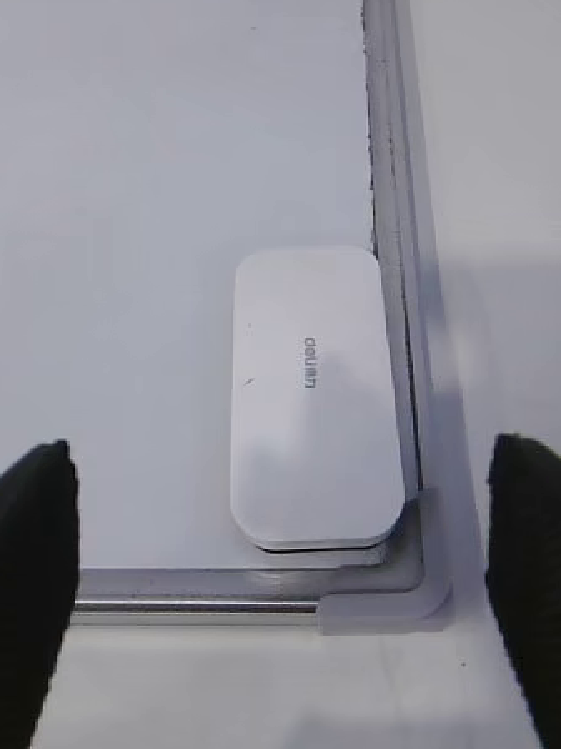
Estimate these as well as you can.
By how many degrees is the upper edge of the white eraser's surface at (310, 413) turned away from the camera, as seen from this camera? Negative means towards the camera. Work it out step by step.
Normal (right, down, forward): x=-0.07, y=-0.55, z=-0.83
Result: 31
